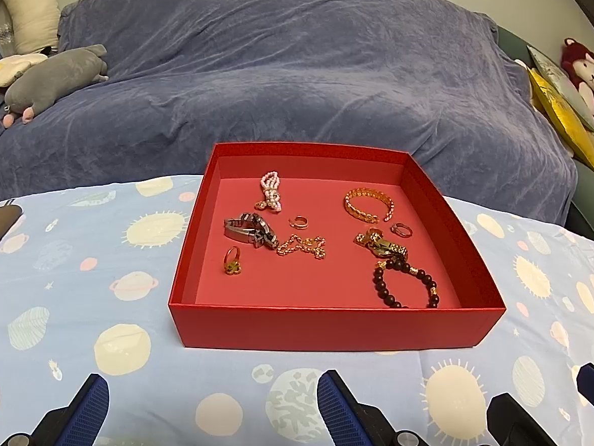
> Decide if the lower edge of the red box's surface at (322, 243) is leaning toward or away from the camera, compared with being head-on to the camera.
Toward
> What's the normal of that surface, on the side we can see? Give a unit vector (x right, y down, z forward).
(0.07, -0.79, -0.61)
